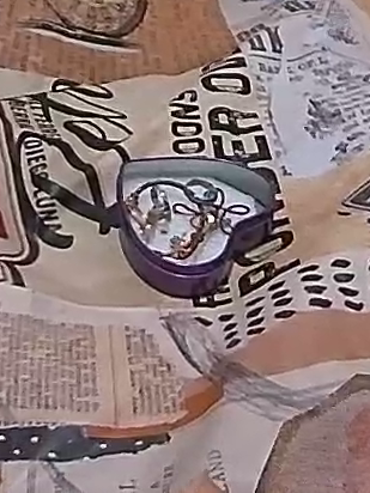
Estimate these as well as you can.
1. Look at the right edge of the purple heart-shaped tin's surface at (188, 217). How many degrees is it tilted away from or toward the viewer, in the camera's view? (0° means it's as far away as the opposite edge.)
1° away from the viewer
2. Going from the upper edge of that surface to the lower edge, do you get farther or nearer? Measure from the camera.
nearer
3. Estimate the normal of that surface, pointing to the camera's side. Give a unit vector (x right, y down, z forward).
(0.01, -0.61, -0.79)
